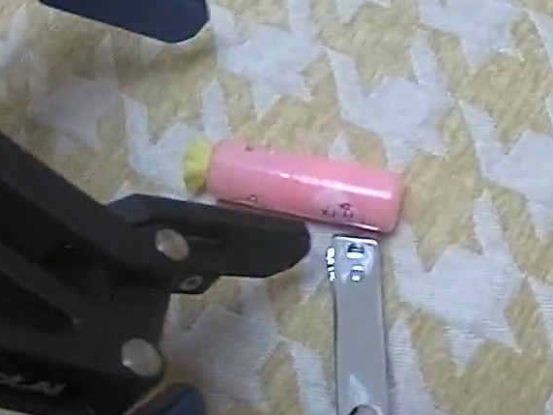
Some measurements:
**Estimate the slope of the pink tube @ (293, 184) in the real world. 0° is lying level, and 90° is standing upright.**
5 degrees

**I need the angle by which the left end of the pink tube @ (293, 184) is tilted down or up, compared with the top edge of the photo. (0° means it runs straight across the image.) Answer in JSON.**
{"direction": "up", "degrees": 13}

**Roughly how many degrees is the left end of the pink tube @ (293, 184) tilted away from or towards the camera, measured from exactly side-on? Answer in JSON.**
{"direction": "away", "degrees": 9}

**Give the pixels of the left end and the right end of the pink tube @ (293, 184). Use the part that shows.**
(185, 159) and (400, 209)

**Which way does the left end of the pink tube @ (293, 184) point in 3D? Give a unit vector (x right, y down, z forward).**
[-0.96, -0.23, 0.17]

